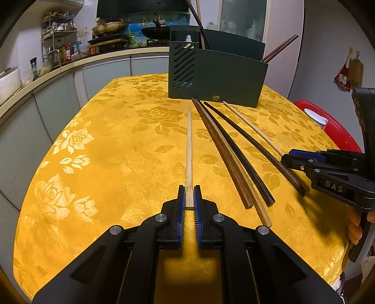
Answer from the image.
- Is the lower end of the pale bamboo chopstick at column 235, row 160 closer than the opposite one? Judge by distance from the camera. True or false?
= True
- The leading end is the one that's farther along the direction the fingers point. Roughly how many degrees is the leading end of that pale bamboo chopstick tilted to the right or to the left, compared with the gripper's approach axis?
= Left by 14°
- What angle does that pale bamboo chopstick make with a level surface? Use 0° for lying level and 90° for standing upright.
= 1°
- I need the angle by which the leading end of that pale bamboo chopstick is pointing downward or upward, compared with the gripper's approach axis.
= Up by 30°
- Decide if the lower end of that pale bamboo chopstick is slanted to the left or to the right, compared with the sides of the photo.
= Right
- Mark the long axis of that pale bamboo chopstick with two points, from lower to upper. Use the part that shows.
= column 268, row 227 and column 194, row 96
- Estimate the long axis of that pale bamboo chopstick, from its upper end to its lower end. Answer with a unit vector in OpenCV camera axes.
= (0.21, 0.68, -0.70)
